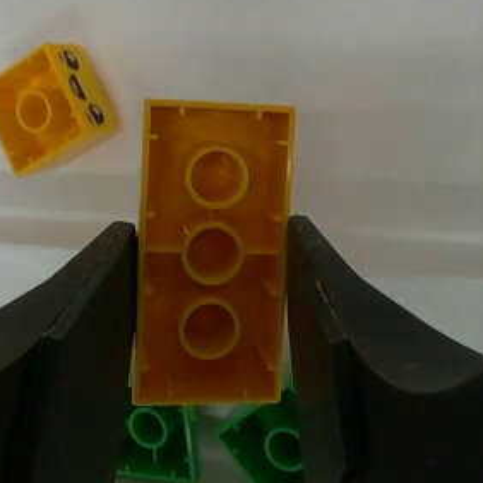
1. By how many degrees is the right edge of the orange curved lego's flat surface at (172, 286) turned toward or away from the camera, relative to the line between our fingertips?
away by 10°
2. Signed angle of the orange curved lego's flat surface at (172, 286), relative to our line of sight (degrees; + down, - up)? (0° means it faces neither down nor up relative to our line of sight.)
8
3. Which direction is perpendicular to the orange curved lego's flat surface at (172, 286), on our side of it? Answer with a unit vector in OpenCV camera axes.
[0.18, 0.07, -0.98]
